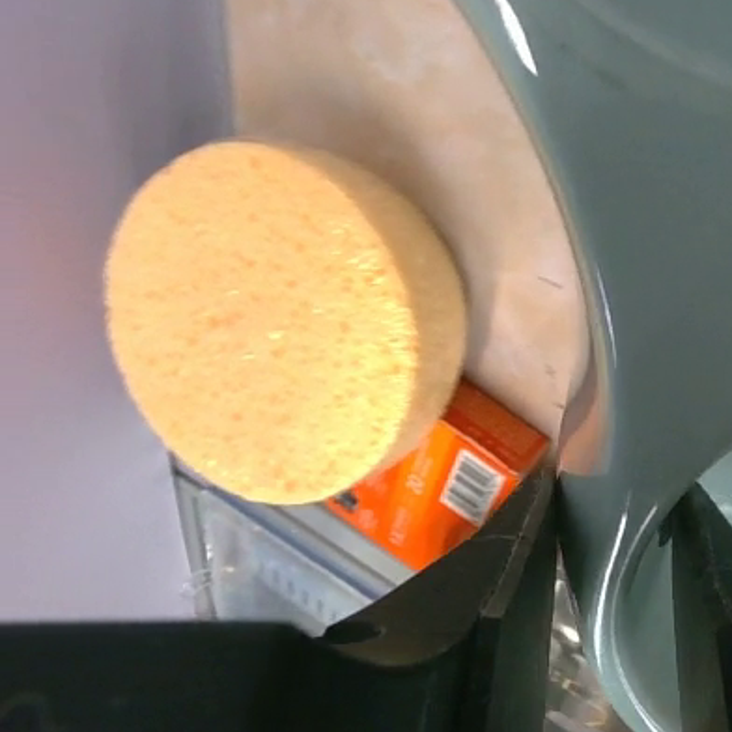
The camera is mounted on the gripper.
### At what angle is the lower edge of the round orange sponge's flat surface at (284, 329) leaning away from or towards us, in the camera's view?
Away from us by 11°.

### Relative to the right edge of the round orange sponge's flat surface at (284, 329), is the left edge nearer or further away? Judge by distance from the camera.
Further away.

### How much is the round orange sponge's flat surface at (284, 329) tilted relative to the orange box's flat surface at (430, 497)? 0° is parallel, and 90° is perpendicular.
24°.

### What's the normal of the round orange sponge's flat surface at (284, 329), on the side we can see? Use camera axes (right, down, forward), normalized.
x=-0.51, y=0.20, z=-0.84

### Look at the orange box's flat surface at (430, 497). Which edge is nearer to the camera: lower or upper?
The upper edge.

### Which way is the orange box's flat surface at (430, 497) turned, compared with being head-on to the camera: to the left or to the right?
To the left.

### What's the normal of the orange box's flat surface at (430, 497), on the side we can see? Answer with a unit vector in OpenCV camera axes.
x=-0.65, y=0.50, z=-0.58

